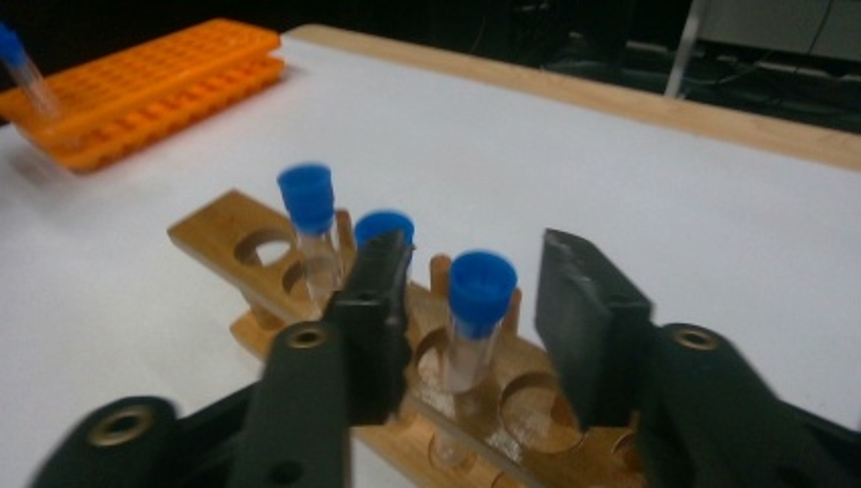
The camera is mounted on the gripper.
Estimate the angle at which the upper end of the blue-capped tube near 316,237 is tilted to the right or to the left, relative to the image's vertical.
Left by 10 degrees
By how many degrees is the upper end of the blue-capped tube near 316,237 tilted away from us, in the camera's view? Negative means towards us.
-37
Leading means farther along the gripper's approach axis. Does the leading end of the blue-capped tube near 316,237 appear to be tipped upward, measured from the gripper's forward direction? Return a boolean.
False
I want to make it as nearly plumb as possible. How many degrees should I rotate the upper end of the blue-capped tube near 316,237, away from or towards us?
Turn it towards us by 4 degrees
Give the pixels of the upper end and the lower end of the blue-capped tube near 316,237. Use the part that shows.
303,163 and 329,310
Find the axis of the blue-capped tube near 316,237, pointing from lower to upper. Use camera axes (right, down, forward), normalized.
[0.02, -0.79, -0.61]
